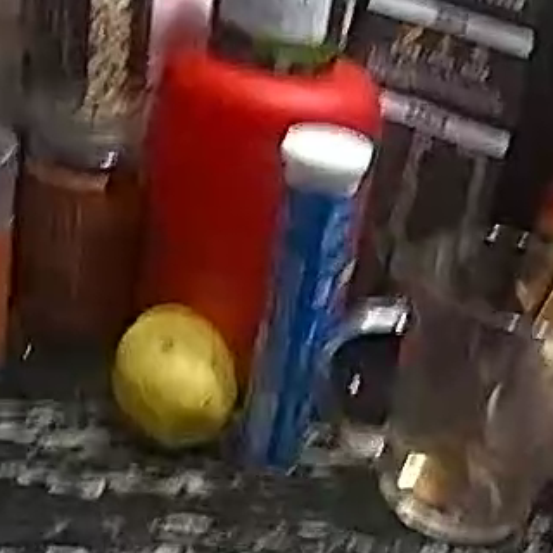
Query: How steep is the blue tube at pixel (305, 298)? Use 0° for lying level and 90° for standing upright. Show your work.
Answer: Ends: lower (270, 470); upper (334, 126)
Axis, upper to lower (right, down, forward): (-0.16, 0.90, 0.41)
Up: (0.18, -0.88, -0.43)
Result: 88°
